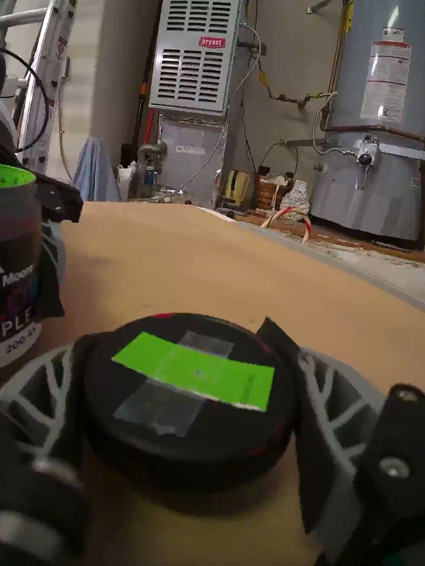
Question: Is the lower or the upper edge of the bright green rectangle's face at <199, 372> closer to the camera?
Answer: Lower

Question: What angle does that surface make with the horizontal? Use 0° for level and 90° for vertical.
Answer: 5 degrees

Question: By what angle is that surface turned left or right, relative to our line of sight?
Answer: Right by 7 degrees

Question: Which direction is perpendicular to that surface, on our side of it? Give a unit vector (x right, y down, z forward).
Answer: (0.10, -0.90, -0.42)

